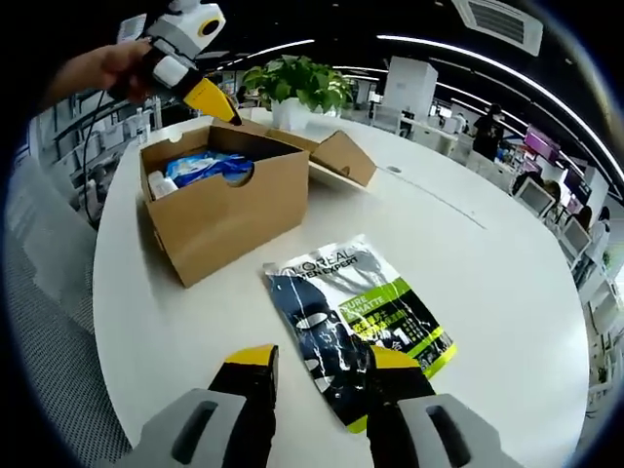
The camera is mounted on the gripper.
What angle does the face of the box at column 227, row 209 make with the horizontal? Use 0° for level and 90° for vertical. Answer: 89 degrees
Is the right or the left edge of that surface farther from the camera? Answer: right
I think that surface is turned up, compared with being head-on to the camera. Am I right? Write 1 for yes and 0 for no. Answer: 0
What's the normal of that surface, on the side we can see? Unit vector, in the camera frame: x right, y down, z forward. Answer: x=0.70, y=0.48, z=-0.53
